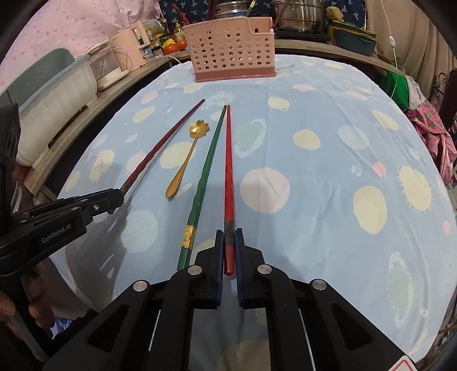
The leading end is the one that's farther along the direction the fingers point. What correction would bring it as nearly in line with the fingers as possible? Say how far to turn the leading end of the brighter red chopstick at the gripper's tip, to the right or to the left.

turn it 1° right

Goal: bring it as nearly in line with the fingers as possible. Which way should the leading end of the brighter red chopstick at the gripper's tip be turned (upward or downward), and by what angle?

turn it 36° down

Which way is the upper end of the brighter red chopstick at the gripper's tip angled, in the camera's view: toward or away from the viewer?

away

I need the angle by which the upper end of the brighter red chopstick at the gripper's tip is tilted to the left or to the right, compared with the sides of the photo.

0°

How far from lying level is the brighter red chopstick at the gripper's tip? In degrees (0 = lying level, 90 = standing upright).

5°

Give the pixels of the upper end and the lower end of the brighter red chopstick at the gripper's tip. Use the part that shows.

(228,105) and (229,275)

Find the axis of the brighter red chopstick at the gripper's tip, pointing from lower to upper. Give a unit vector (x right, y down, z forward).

(0.00, -0.75, 0.66)

